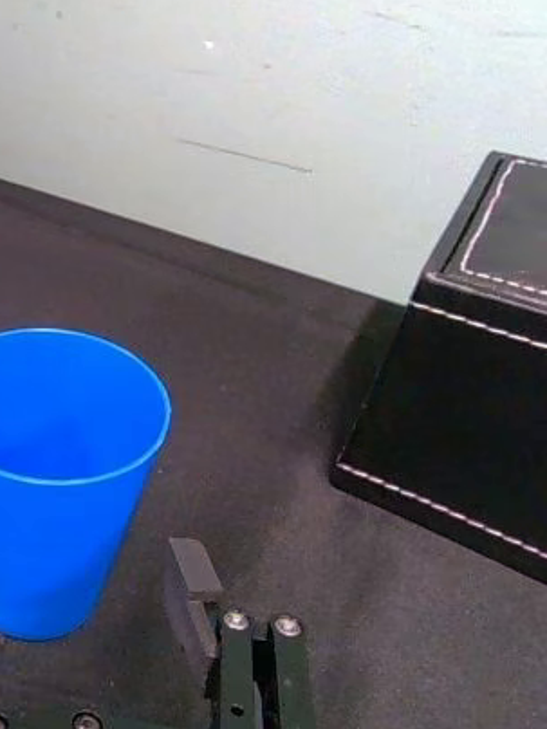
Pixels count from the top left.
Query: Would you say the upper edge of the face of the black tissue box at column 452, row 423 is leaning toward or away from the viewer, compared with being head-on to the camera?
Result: toward the viewer
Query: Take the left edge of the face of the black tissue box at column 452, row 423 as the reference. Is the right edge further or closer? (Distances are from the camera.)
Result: closer
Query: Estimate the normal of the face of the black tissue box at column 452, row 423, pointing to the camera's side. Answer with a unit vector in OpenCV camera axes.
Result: [-0.33, 0.51, -0.79]
